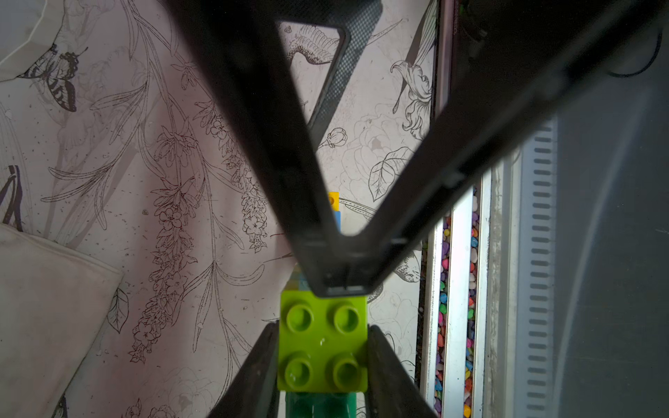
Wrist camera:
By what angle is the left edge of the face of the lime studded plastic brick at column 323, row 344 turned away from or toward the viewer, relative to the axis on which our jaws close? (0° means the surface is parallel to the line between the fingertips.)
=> 1 degree toward
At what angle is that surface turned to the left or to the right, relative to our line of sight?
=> 1 degree right
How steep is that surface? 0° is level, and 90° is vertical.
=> 3 degrees
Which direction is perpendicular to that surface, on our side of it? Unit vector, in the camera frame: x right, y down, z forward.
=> [0.06, -0.11, -0.99]
